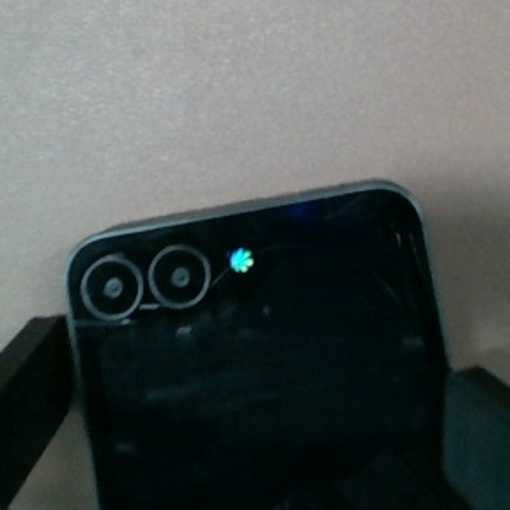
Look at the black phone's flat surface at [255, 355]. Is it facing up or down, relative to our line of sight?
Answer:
Down.
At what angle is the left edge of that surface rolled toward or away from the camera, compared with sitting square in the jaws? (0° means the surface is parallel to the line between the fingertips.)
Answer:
Toward by 1 deg.
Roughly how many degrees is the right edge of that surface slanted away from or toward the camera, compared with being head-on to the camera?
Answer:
Toward by 4 deg.
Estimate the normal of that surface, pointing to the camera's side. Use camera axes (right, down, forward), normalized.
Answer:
[-0.07, 0.14, -0.99]
